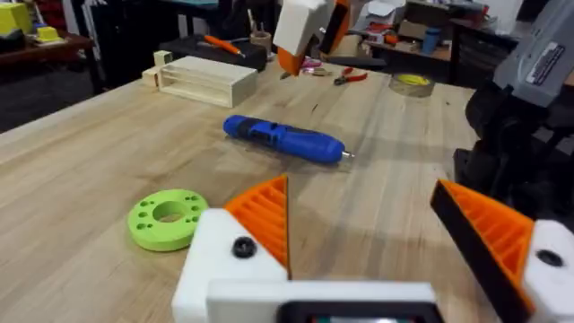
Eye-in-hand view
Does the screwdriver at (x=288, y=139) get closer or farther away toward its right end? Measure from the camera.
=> Closer.
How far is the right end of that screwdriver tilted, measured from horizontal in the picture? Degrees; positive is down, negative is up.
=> 16
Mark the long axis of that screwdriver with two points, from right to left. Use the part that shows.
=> (x=353, y=157) and (x=224, y=121)
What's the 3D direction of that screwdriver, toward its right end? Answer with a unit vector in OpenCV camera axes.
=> (0.90, 0.27, -0.35)
